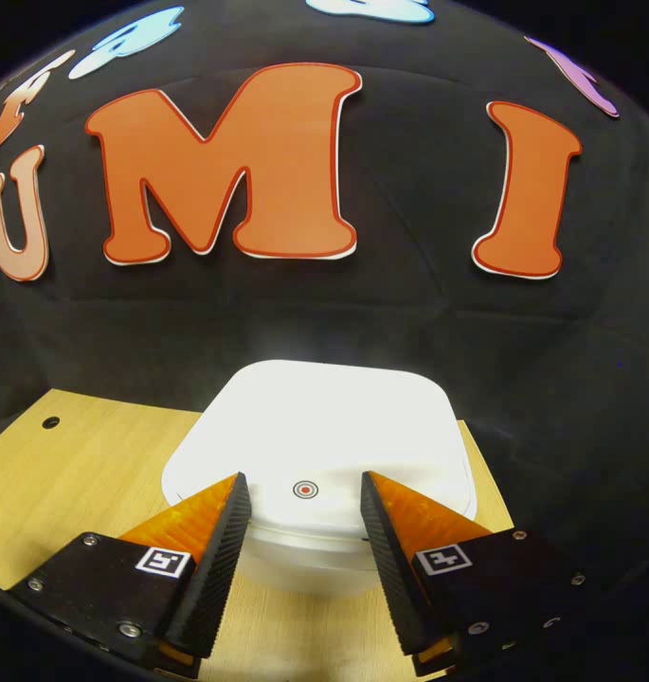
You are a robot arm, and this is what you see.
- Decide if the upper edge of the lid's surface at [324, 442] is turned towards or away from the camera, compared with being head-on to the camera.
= Away from the camera.
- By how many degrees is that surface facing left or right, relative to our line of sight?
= Right by 4 degrees.
